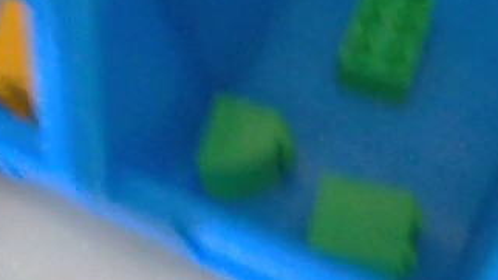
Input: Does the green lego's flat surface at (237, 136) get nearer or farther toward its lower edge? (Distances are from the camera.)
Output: Nearer
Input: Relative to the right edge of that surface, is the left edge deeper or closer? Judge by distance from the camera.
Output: Deeper
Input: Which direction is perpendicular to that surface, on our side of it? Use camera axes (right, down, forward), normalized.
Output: x=-0.12, y=-0.48, z=-0.87
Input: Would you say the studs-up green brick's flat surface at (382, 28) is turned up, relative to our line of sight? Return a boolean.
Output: True
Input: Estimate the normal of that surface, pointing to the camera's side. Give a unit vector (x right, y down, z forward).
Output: x=-0.01, y=-0.37, z=-0.93
